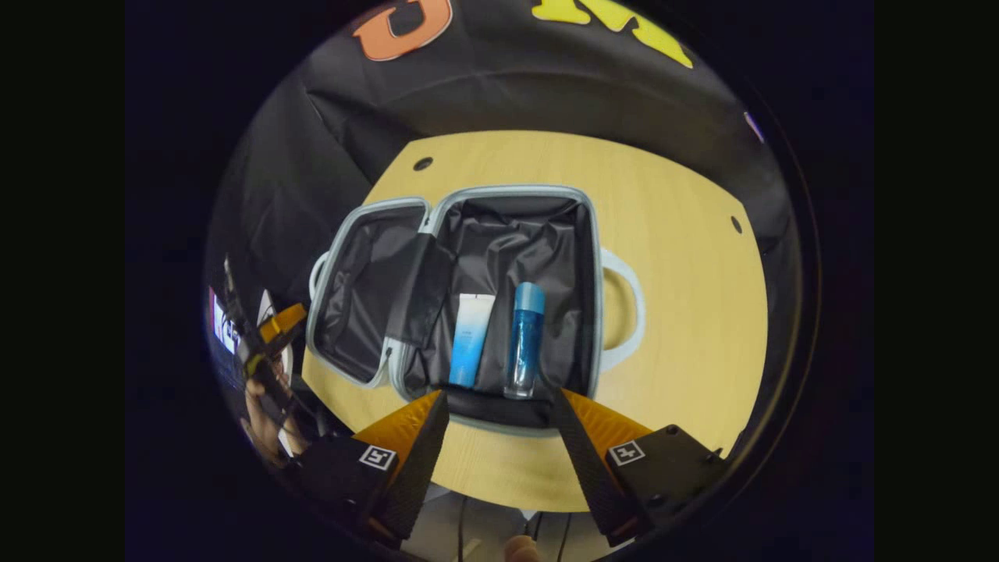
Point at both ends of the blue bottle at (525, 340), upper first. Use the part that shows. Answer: (531, 282) and (519, 398)
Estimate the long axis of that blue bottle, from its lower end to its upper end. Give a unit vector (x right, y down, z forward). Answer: (0.10, -0.96, 0.28)
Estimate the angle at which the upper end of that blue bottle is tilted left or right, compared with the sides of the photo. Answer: 6° right.
